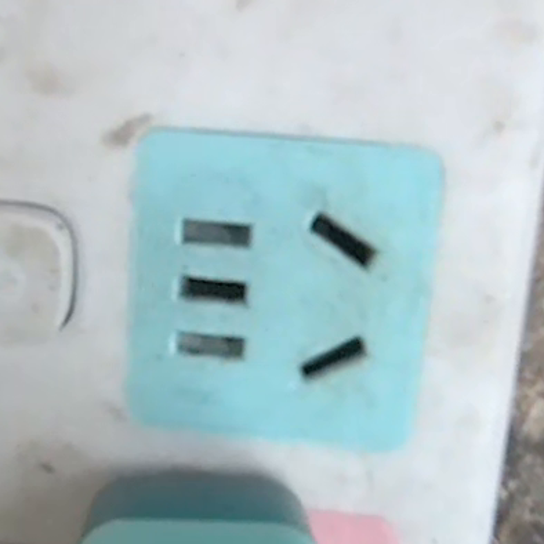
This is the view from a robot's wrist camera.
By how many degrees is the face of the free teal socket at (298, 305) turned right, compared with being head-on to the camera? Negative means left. 2
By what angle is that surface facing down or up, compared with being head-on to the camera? 19 degrees down.
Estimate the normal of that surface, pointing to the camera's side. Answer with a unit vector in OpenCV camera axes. (0.00, 0.29, -0.96)
